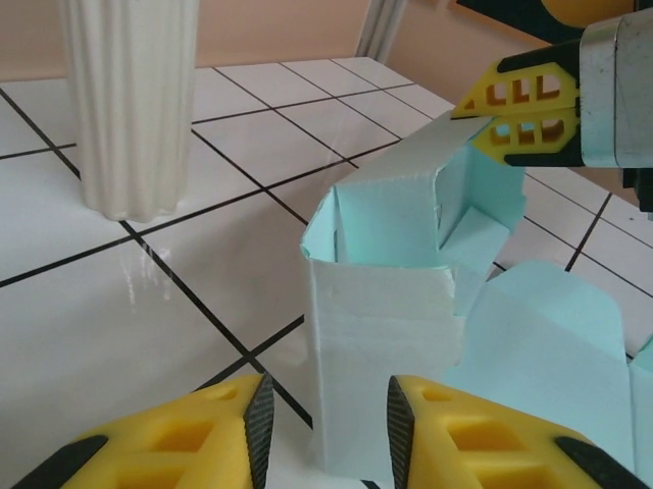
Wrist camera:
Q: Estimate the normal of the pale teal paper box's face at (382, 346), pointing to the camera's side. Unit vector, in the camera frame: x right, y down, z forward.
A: (-0.21, 0.48, -0.85)
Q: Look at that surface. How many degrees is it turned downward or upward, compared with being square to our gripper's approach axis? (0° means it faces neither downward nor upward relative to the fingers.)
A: 3 degrees down.
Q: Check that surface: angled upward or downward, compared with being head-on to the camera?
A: Down.
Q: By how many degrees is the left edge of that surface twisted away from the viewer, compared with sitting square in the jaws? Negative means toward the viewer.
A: 12
